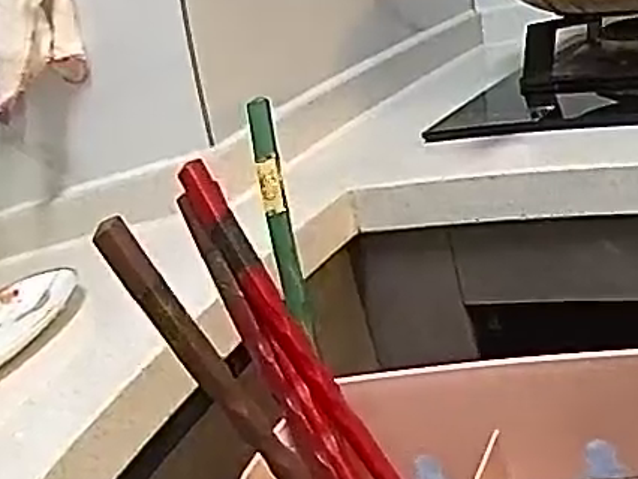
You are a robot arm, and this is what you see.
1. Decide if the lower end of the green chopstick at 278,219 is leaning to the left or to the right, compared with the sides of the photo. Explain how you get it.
Ends: lower 306,341; upper 256,98
Result: To the right.
